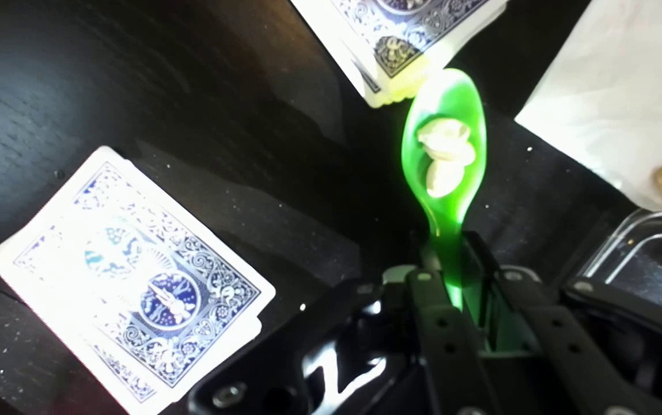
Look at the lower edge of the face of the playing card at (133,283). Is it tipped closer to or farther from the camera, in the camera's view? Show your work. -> Normal (right, down, forward): x=-0.03, y=0.08, z=-1.00
Result: farther from the camera
